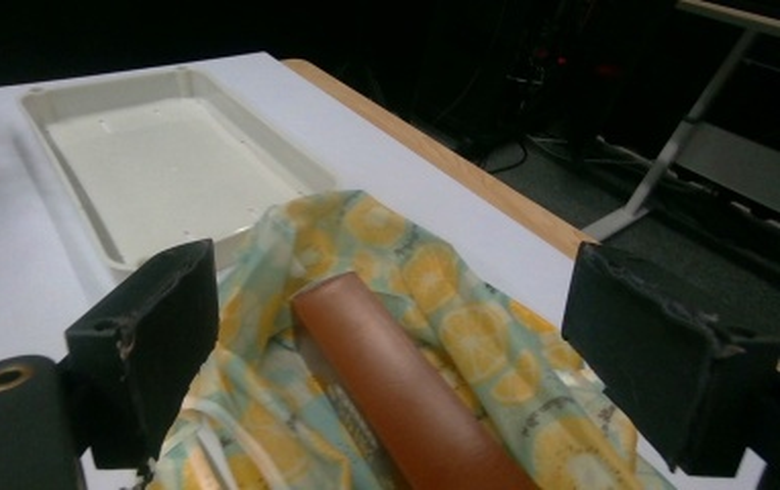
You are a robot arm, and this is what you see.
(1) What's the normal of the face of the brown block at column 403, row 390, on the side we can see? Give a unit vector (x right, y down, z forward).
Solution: x=0.11, y=-0.71, z=-0.70
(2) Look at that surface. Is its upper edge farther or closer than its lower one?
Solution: Farther.
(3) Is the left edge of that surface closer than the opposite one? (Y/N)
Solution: Y
